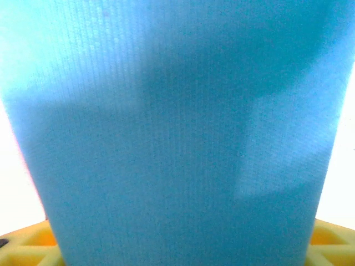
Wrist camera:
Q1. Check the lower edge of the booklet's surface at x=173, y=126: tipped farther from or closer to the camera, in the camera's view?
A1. farther

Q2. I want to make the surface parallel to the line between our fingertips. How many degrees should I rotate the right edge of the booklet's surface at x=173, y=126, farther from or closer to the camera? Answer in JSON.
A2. {"turn": "closer", "degrees": 2}

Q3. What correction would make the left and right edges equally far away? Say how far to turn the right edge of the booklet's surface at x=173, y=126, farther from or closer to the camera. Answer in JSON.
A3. {"turn": "closer", "degrees": 1}

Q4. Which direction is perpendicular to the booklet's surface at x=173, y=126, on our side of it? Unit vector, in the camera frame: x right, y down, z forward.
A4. (0.03, 0.25, -0.97)

